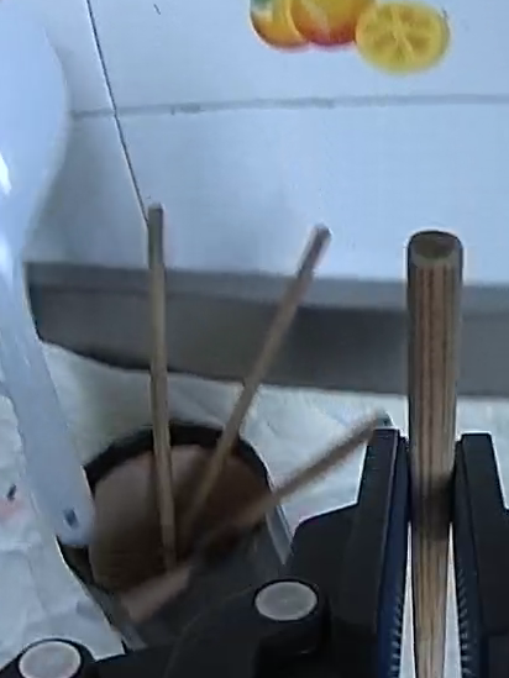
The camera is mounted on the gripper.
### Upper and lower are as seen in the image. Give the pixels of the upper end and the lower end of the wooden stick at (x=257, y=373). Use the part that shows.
(x=327, y=228) and (x=191, y=518)

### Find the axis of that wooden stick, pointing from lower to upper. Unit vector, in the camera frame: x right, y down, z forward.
[0.42, -0.89, -0.19]

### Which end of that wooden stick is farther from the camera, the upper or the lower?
lower

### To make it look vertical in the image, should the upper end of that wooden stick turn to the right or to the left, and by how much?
turn it 25 degrees left

